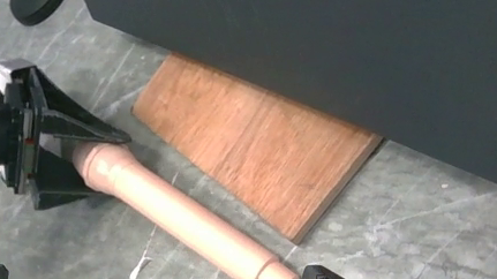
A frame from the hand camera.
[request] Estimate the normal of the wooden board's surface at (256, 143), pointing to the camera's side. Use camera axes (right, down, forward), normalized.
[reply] x=-0.44, y=-0.39, z=-0.81
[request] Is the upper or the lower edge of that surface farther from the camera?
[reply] Upper.
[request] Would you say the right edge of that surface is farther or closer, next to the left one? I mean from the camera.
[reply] Closer.
